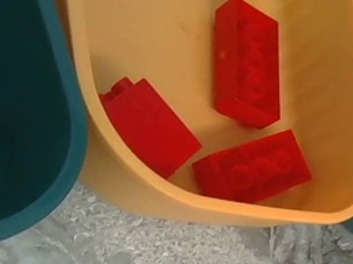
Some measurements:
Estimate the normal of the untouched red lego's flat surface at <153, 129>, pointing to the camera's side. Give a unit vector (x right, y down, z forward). [0.44, -0.35, -0.83]
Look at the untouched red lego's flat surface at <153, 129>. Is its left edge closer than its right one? Yes
